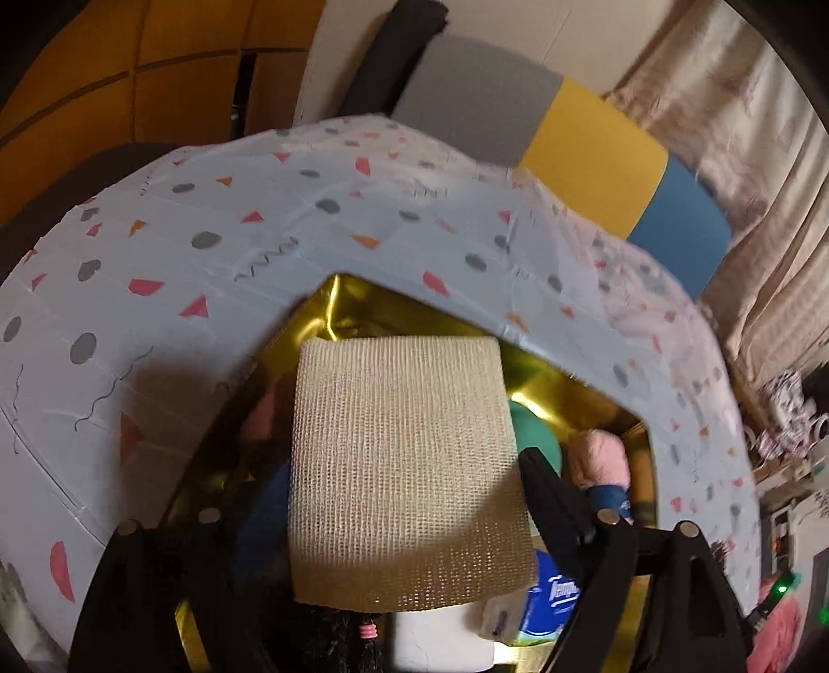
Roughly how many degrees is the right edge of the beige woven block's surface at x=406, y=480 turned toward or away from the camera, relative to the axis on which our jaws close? 2 degrees away from the camera
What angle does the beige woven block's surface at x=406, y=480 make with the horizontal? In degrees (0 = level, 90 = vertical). 15 degrees
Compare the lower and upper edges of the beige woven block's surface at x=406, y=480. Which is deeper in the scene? the upper edge
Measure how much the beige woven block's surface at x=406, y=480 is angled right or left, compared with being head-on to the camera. 3 degrees right
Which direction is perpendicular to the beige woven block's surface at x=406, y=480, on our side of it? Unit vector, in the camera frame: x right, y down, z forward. x=0.07, y=-0.60, z=-0.80
